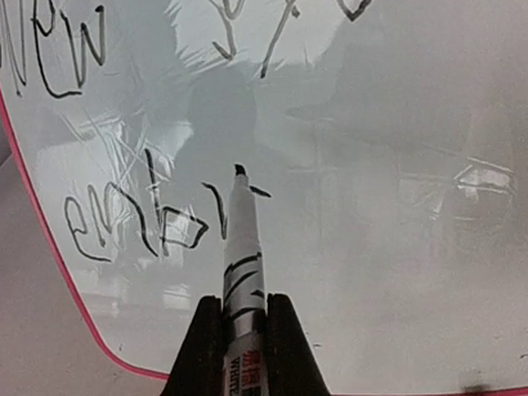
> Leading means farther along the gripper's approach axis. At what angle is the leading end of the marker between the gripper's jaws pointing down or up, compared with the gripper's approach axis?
10 degrees down
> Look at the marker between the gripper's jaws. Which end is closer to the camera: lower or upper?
Lower
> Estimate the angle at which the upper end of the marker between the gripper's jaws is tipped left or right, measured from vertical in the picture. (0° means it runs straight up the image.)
0 degrees
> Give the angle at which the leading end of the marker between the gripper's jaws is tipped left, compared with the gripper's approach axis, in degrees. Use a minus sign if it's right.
0
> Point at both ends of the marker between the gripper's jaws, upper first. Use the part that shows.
(242, 164) and (243, 395)
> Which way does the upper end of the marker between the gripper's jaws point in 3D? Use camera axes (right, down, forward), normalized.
(-0.04, -0.51, 0.86)
